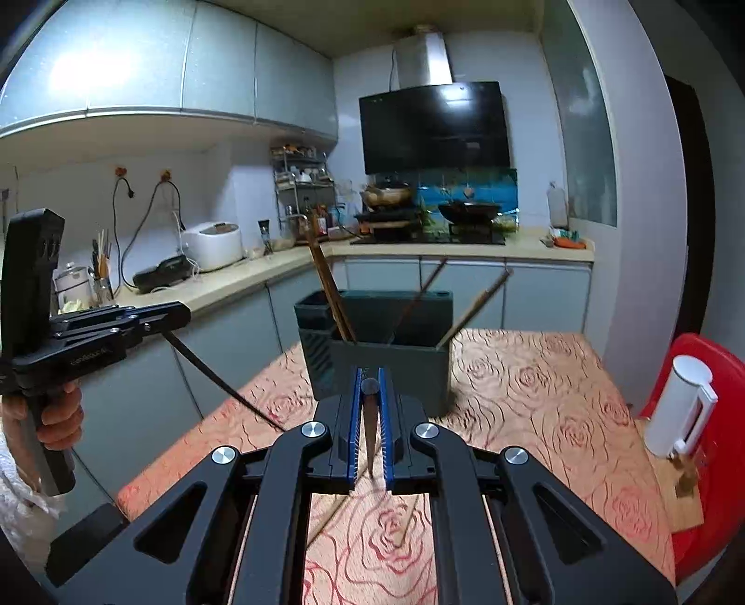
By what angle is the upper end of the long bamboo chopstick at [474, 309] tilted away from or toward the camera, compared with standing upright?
Toward by 17°.
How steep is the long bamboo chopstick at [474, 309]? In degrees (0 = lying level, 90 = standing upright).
51°.
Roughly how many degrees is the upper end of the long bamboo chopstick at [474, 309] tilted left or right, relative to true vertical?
Right by 36°.
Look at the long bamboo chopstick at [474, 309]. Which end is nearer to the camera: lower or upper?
Upper.
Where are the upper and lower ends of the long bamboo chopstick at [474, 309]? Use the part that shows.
[511, 269] and [436, 348]
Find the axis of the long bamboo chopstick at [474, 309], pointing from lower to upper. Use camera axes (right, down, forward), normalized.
(0.39, -0.63, -0.67)
